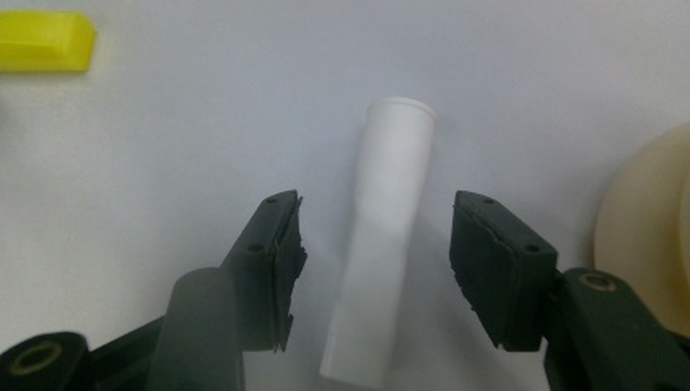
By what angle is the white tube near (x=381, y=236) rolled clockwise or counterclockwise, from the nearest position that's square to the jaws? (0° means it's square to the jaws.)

CW by 14 degrees

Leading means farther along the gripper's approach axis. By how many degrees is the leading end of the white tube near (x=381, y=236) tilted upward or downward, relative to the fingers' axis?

up by 59 degrees

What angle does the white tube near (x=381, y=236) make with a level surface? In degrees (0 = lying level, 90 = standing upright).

1 degree

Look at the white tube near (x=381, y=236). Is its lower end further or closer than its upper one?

closer

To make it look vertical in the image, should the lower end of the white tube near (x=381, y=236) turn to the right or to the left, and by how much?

turn it right by 11 degrees

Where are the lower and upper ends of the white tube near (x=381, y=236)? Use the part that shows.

(x=352, y=384) and (x=408, y=98)

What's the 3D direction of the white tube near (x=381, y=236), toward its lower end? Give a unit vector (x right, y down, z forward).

(-0.21, 0.95, -0.22)

